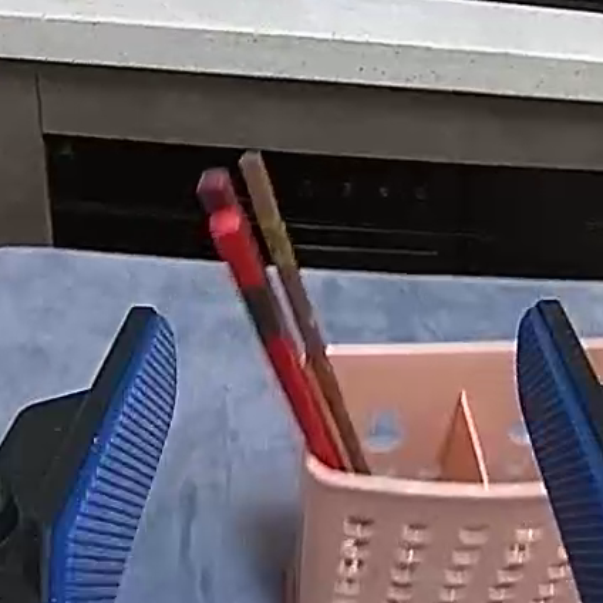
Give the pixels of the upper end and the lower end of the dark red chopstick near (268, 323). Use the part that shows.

(207, 170) and (333, 473)

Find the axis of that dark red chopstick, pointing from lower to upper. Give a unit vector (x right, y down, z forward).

[-0.26, -0.70, -0.67]

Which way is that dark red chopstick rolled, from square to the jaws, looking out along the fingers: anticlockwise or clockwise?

anticlockwise

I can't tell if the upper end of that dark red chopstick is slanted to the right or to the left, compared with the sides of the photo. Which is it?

to the left

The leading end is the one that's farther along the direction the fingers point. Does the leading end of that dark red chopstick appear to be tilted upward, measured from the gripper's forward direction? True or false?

false

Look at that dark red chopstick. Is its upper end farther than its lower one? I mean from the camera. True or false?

false

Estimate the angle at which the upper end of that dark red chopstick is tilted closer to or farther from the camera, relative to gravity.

2 degrees closer to the camera

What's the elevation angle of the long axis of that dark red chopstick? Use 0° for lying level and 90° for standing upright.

72 degrees

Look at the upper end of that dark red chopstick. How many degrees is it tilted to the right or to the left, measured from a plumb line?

18 degrees to the left

